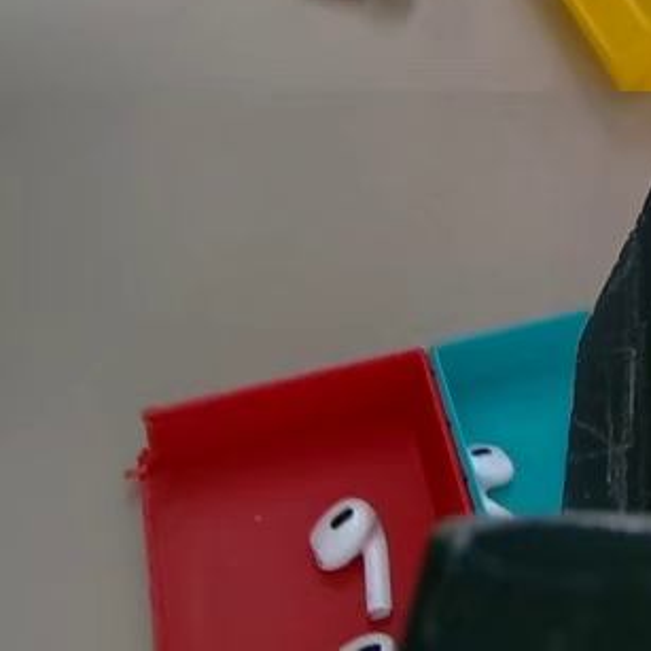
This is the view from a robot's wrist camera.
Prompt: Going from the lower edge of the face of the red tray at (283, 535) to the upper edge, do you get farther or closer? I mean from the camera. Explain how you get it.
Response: Normal (right, down, forward): x=0.02, y=-0.47, z=-0.88
Result: farther

